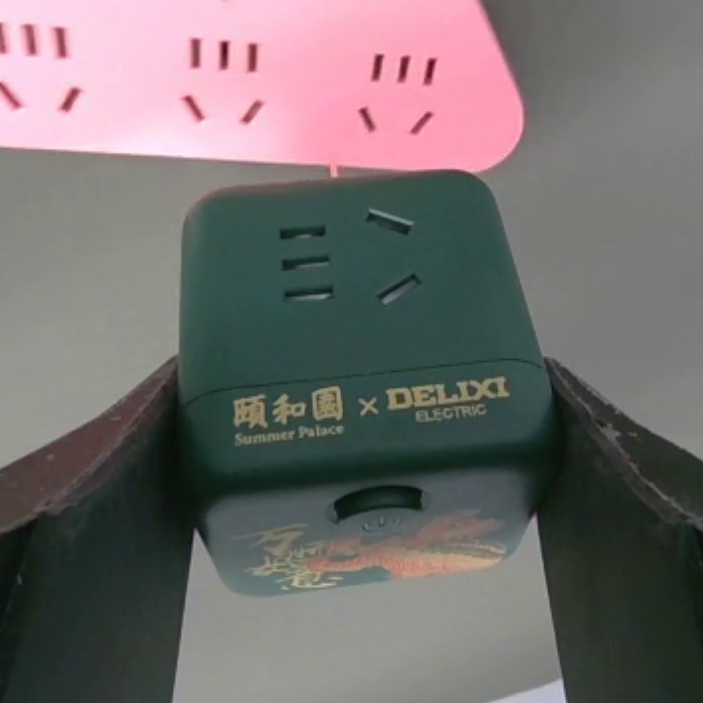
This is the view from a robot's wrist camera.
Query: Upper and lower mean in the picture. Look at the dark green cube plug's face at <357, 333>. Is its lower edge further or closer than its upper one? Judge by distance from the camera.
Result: closer
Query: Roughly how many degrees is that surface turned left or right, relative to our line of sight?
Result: 0°
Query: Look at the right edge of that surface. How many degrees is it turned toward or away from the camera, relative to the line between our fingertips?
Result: away from the camera by 1°
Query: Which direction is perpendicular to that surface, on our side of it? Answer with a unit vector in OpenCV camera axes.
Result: [0.00, -0.50, -0.87]
